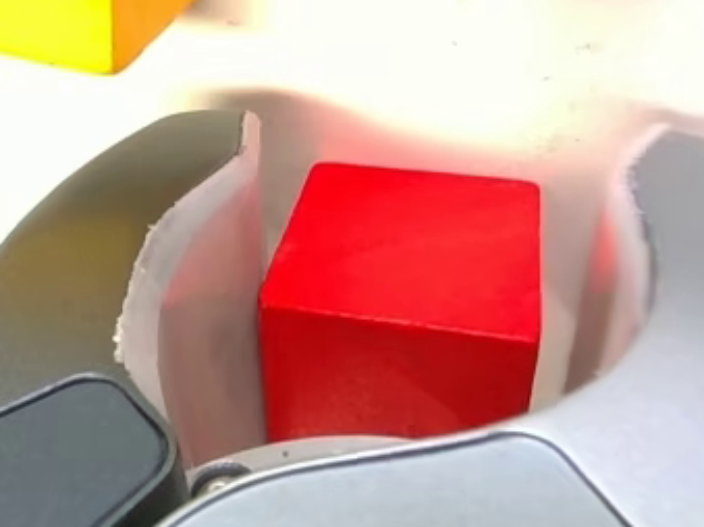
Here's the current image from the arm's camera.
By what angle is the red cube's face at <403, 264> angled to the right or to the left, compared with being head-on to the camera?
5° right.
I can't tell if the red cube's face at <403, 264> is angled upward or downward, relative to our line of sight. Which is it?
Up.
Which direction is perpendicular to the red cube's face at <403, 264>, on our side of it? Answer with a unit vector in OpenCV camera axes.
(0.02, -0.77, -0.64)
